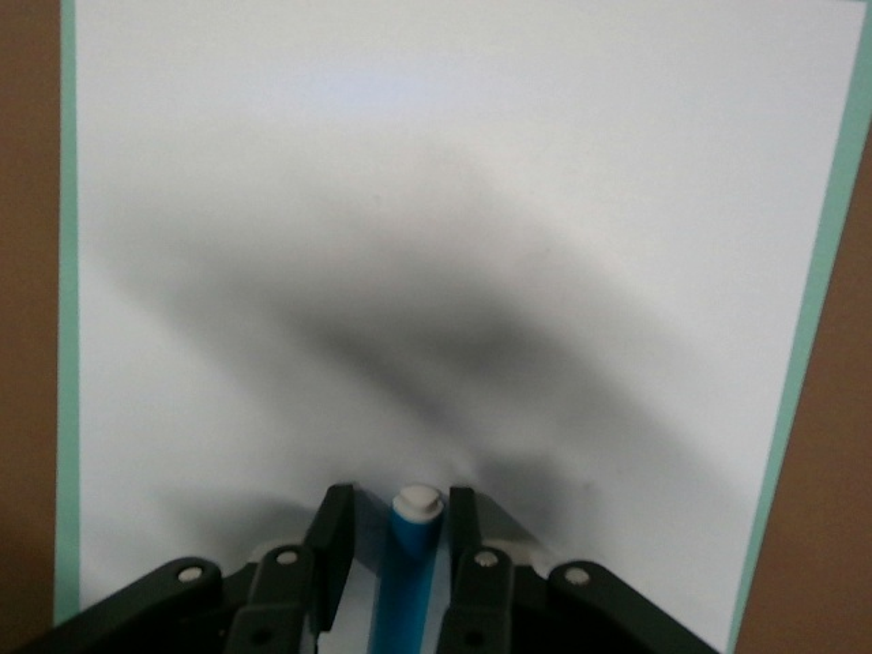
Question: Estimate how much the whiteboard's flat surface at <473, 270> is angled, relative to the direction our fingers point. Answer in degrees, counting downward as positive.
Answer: 2

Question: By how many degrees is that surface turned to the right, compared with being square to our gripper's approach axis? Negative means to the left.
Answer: -2

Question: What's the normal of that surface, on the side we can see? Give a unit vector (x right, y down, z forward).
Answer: (-0.03, 0.15, -0.99)

